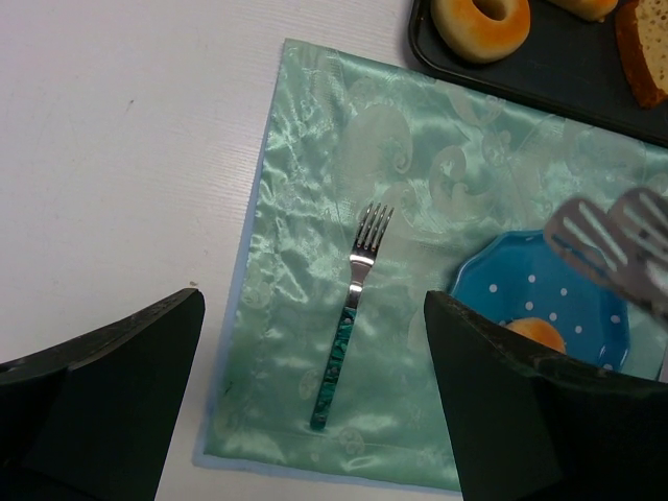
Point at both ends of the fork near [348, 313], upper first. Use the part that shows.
[377, 203] and [316, 430]
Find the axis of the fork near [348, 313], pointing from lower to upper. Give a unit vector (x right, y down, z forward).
(0.26, -0.96, 0.08)
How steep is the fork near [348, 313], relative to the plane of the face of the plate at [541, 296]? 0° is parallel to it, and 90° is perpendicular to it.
2 deg.
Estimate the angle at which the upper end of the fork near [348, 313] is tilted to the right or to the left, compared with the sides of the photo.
15 deg right.
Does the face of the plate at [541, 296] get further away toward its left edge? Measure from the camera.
No.
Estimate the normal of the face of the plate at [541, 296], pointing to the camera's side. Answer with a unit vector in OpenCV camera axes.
(0.15, -0.01, -0.99)
